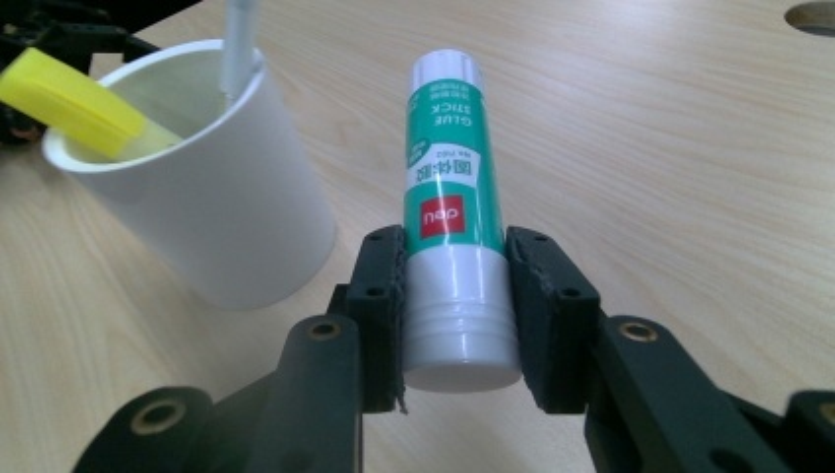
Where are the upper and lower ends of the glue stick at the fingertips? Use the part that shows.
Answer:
(442, 51) and (461, 390)
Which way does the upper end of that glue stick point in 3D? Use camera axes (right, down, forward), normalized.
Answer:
(0.00, -0.84, 0.54)
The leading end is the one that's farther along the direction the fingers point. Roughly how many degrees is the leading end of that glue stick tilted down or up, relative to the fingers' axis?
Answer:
up by 39 deg
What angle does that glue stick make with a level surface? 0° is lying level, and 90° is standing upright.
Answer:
6 deg
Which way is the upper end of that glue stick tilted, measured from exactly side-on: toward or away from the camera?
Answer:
away from the camera
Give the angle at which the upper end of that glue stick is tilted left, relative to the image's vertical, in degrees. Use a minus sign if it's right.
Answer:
3
